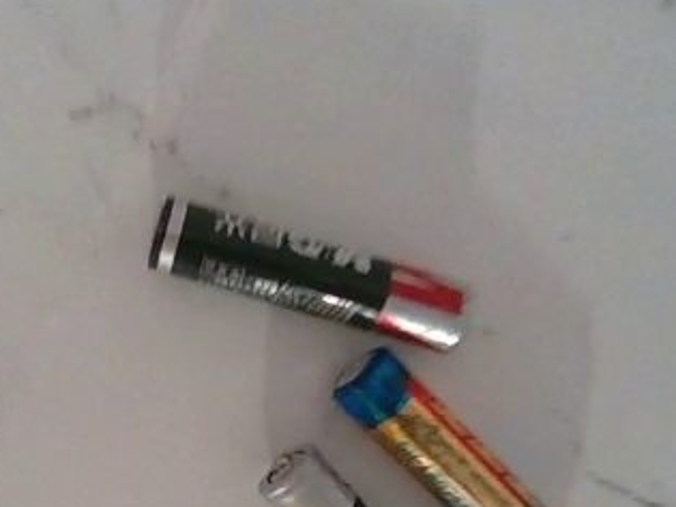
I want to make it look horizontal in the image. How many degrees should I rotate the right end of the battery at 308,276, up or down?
turn it 16° up
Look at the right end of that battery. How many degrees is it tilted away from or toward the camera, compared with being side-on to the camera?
10° away
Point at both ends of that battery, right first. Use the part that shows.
465,322 and 155,232
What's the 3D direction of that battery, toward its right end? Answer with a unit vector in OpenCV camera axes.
(0.94, 0.29, 0.20)
